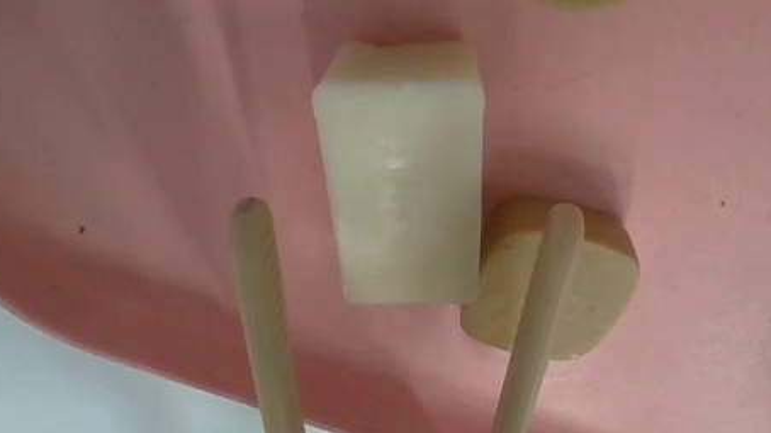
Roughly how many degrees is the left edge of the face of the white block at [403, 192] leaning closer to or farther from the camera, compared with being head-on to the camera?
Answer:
Farther by 1 deg.
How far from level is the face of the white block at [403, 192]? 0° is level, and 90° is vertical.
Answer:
4 deg.
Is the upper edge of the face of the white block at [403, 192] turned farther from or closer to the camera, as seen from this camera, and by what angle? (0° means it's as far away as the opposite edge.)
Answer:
Closer by 34 deg.
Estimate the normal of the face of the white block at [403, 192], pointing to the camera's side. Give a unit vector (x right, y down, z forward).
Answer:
(-0.03, 0.59, -0.81)
